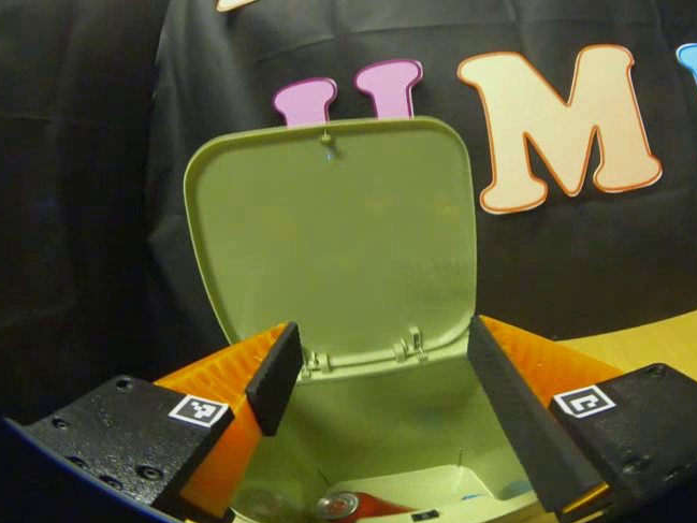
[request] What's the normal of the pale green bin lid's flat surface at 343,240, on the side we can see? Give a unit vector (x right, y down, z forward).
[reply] x=0.16, y=0.40, z=-0.90
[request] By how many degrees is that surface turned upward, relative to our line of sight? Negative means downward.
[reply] -20
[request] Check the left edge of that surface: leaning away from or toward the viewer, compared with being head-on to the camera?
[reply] toward
